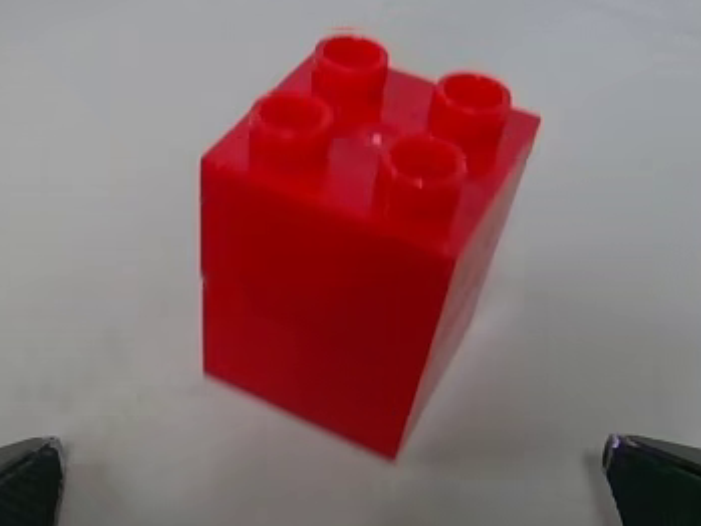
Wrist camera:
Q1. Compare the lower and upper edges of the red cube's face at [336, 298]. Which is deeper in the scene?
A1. Lower.

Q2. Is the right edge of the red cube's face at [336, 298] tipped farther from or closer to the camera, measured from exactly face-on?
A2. Closer.

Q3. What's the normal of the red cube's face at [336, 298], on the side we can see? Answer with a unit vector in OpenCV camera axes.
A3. (-0.41, 0.54, -0.73)

